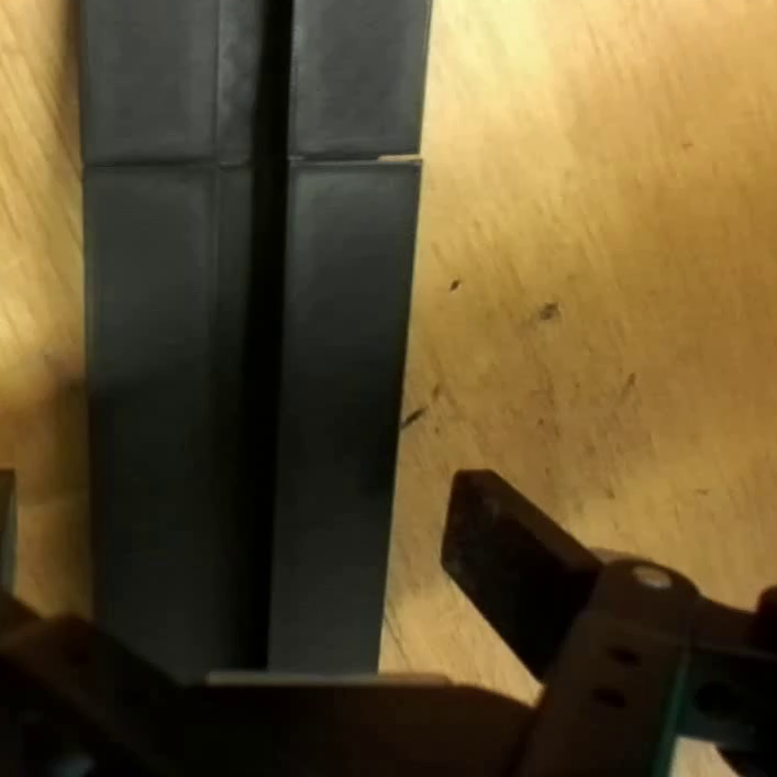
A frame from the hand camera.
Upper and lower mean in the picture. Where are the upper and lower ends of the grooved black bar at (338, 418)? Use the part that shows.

(357, 162) and (320, 676)

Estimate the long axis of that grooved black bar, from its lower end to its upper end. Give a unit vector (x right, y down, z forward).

[0.08, -0.96, -0.26]

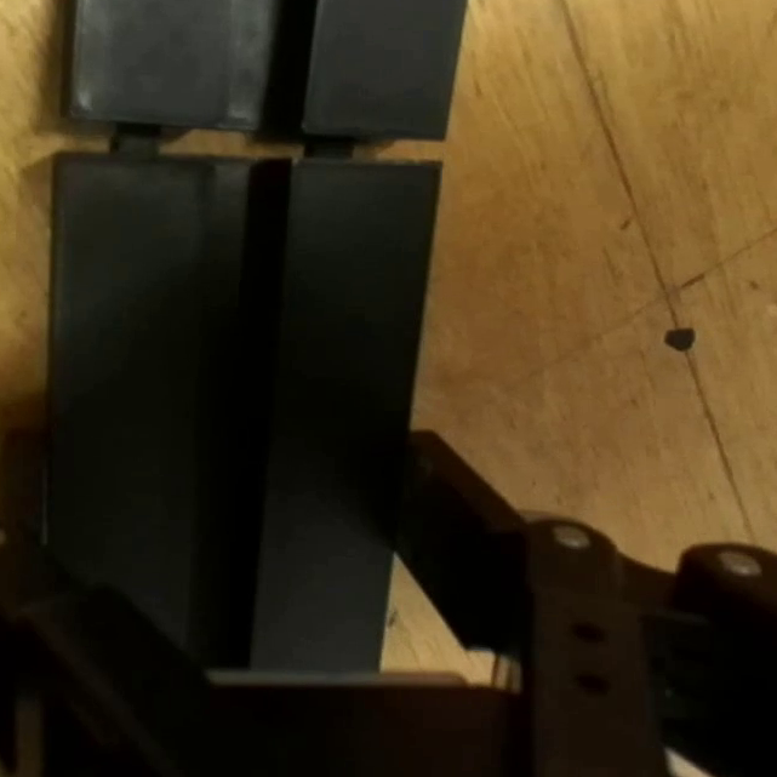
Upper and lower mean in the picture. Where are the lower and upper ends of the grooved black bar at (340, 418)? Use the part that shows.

(308, 680) and (372, 161)

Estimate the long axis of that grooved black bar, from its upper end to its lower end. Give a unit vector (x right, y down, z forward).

[-0.13, 0.97, 0.20]

